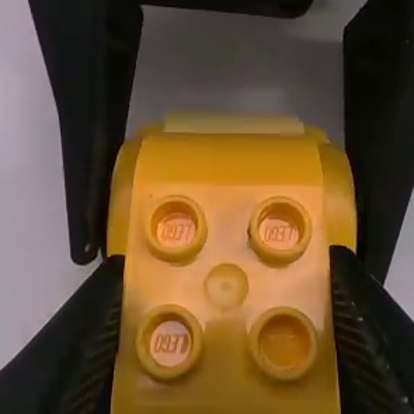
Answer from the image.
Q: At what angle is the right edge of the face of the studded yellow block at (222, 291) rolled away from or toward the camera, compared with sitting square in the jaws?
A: 1 degree away
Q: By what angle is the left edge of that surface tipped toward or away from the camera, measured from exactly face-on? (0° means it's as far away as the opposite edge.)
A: 0 degrees
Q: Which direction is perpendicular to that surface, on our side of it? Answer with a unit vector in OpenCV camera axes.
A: [-0.02, -0.24, -0.97]
